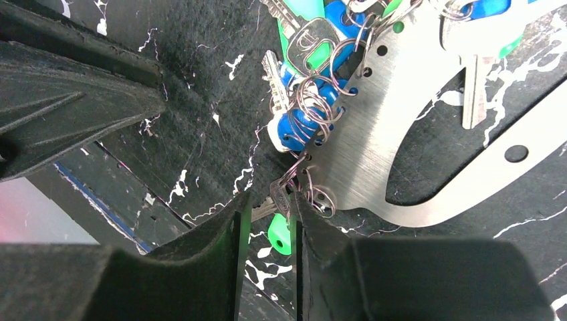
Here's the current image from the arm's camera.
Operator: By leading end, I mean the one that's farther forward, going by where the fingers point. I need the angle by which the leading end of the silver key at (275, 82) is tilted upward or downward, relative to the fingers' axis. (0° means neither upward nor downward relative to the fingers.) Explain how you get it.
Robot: Ends: upper (266, 50); lower (284, 113)
Axis, lower to upper (right, down, forward): x=-0.27, y=-0.94, z=-0.19
Fingers: x=-0.01, y=-0.76, z=0.65
Result: 52 degrees upward
